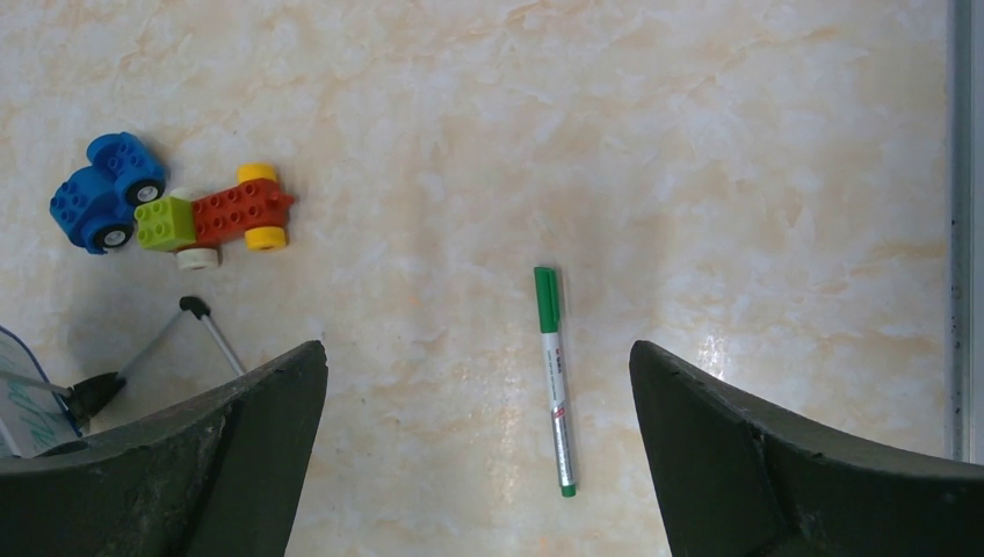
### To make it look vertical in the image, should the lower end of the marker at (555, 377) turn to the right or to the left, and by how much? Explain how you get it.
Ends: lower (567, 497); upper (544, 266)
Result: turn it 6° left

